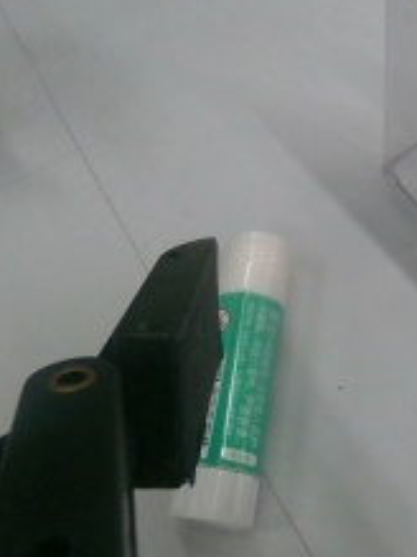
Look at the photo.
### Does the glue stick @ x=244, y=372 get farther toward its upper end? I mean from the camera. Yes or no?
Yes

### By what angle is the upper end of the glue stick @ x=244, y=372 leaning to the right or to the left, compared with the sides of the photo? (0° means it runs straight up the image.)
Right by 7°

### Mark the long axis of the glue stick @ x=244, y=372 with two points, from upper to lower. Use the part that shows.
x=261, y=232 and x=225, y=527

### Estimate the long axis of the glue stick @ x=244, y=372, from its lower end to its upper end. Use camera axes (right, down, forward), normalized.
(0.15, -0.89, 0.44)

